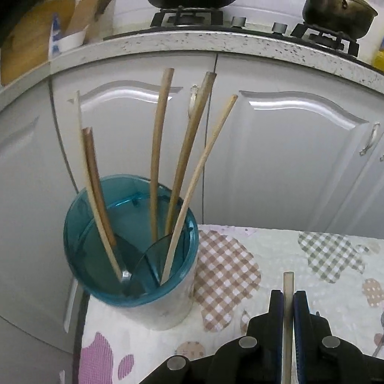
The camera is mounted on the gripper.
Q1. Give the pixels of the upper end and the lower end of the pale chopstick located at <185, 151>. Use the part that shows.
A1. <212, 72> and <168, 235>

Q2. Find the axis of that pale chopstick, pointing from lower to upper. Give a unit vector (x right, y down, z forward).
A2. [0.21, -0.90, -0.39]

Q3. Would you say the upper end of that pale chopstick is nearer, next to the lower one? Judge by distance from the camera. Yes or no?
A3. Yes

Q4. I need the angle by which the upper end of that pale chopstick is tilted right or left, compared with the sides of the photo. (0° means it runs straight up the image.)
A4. Right by 15 degrees

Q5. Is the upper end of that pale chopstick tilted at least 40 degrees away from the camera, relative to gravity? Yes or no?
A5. No

